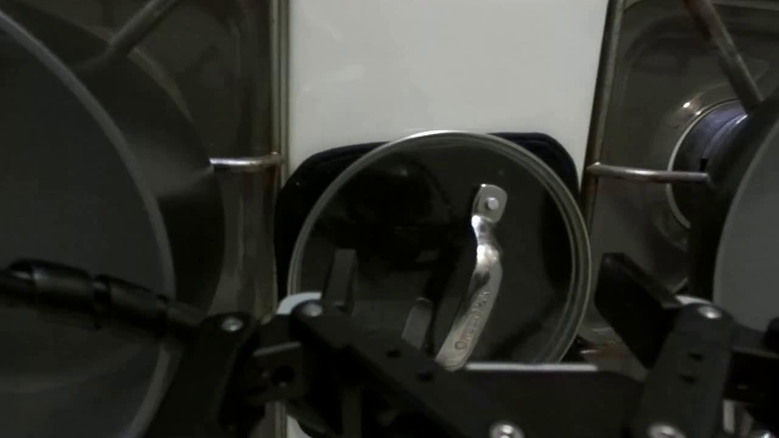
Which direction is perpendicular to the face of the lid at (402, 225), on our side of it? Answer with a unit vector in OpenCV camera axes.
x=0.13, y=0.22, z=-0.97
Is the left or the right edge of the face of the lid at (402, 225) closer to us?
Left.
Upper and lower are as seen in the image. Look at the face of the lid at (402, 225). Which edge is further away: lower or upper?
Lower.
